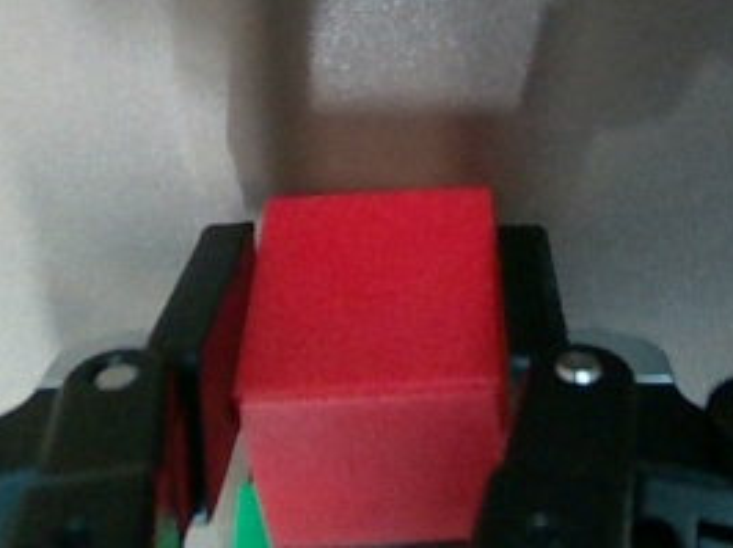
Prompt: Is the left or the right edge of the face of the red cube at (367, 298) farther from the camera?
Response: the left edge

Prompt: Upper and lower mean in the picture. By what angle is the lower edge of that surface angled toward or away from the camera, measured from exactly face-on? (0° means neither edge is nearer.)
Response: 37° toward the camera

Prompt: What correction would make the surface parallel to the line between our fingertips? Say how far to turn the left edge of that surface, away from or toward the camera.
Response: turn it 4° toward the camera

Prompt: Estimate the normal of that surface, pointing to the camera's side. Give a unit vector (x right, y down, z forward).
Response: (-0.13, -0.61, -0.78)

